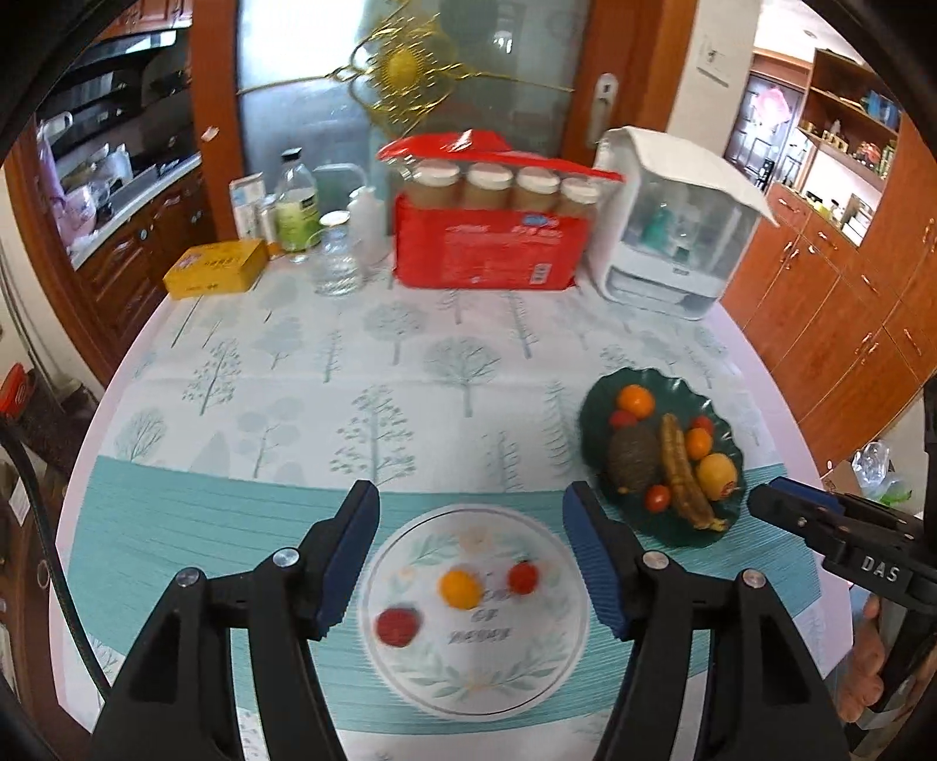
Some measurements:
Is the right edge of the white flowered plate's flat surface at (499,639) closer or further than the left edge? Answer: further
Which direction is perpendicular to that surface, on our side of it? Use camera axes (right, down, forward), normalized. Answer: [0.11, -0.65, -0.75]
